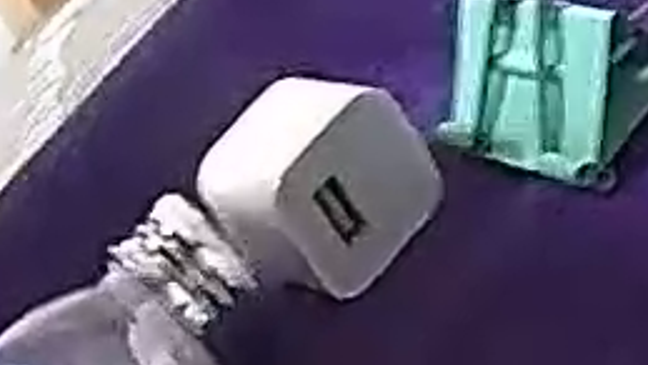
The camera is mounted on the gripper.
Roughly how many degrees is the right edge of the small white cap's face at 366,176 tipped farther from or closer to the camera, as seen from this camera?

30 degrees farther from the camera

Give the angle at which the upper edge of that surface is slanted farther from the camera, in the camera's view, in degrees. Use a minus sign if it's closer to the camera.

-7

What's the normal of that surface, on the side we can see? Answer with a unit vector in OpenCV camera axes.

[0.47, 0.11, -0.87]

